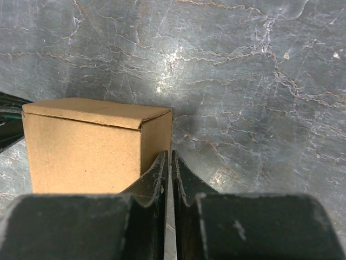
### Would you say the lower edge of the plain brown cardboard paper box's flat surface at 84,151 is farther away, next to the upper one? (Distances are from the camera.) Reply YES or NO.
YES

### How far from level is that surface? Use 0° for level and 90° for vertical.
2 deg

